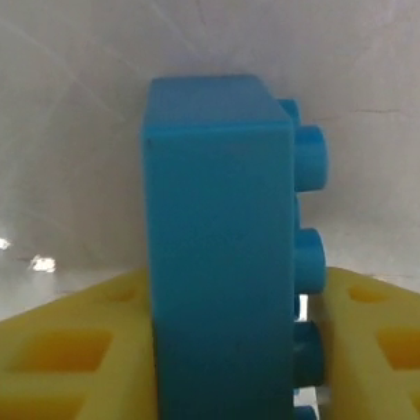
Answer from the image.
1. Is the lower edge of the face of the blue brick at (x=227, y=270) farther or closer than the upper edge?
Farther.
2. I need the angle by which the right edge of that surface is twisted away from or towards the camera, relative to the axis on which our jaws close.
Away from the camera by 7 deg.
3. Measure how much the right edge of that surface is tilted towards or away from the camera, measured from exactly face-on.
Away from the camera by 7 deg.
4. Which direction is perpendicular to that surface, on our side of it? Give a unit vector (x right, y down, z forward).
(0.07, 0.41, -0.91)
